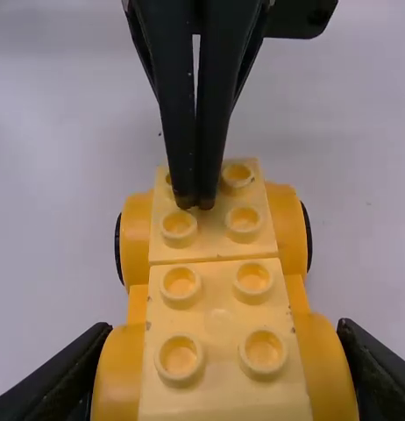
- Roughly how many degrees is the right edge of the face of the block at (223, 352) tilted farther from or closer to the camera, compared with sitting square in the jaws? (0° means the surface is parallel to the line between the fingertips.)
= 1 degree closer
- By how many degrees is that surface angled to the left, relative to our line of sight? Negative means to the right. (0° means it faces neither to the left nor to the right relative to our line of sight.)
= 1
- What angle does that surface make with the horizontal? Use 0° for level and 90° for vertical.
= 1 degree
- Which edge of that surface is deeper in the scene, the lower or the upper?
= upper
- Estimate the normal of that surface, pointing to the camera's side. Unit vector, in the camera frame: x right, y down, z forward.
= [-0.07, -0.66, -0.75]
